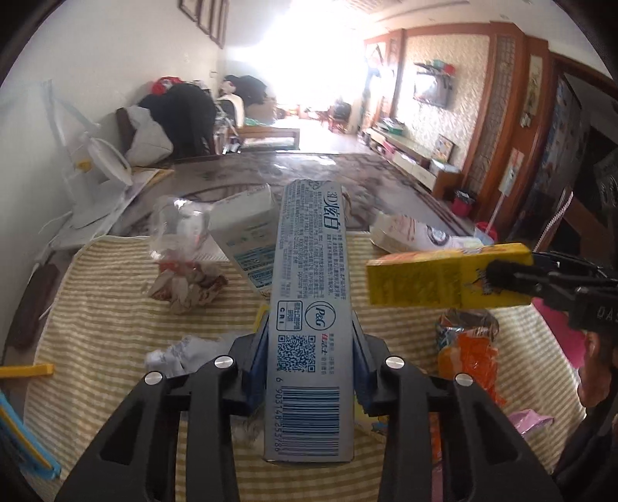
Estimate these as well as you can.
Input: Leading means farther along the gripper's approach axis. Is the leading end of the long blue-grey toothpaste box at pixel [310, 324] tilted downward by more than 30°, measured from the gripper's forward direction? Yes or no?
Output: no
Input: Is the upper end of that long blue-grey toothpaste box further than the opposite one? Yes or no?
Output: yes
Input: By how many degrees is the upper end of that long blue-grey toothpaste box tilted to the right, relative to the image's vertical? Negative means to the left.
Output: 1
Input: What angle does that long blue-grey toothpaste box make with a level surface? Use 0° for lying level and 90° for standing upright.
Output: 18°
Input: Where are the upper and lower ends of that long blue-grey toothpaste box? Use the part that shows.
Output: [312, 179] and [307, 465]
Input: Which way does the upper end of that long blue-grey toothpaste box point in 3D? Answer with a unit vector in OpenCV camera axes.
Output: x=0.02, y=-0.84, z=0.54
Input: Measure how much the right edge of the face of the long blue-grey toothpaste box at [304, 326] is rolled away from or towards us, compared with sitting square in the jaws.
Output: 2° towards
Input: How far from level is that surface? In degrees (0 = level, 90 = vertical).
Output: 19°
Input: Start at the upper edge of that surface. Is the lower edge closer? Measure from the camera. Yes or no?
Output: yes
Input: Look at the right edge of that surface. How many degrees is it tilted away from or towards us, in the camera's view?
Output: 3° towards
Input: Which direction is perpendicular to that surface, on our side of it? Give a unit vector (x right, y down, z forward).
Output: x=-0.03, y=-0.54, z=-0.84
